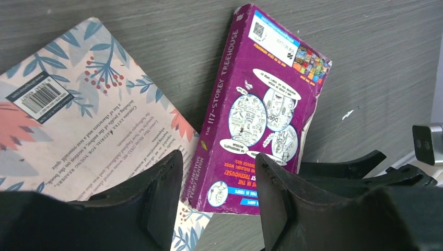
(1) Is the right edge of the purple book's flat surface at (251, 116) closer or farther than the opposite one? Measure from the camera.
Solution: Farther
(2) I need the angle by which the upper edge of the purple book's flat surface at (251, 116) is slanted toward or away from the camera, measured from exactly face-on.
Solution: 4 deg toward
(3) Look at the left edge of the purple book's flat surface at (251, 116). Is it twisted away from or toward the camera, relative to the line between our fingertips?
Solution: Toward
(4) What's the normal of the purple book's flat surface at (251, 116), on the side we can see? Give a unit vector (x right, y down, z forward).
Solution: (0.59, 0.08, -0.81)
